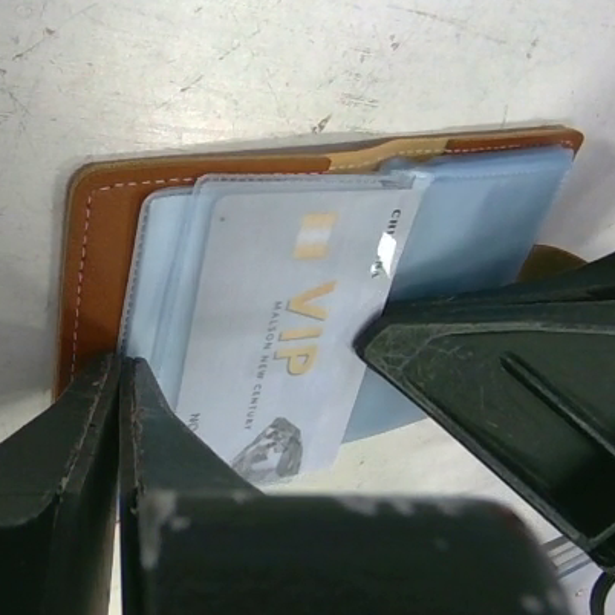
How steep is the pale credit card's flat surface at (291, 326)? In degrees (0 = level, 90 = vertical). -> 6°
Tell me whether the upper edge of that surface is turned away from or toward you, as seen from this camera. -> toward
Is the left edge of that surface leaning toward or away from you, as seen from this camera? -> toward
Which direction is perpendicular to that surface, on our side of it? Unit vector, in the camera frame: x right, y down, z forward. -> [0.58, 0.50, -0.64]
